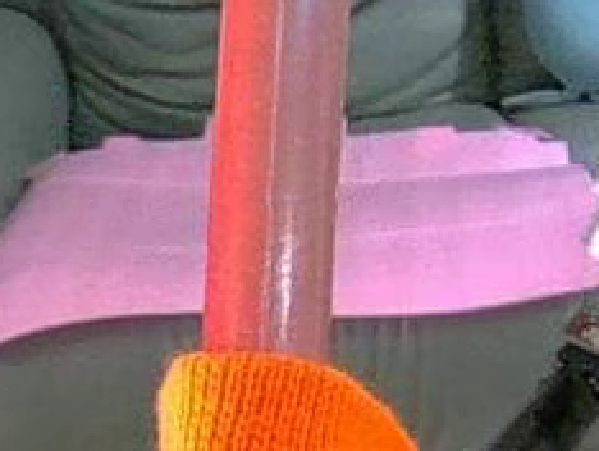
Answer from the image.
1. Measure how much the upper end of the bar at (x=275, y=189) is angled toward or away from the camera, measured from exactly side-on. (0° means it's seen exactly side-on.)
Away from the camera by 29 degrees
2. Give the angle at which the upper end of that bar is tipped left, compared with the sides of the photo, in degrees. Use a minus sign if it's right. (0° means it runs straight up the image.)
-4
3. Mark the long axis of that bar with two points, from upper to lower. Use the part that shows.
(x=290, y=1) and (x=262, y=357)
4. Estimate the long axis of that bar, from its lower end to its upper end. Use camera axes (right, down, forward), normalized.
[0.05, -0.90, 0.44]
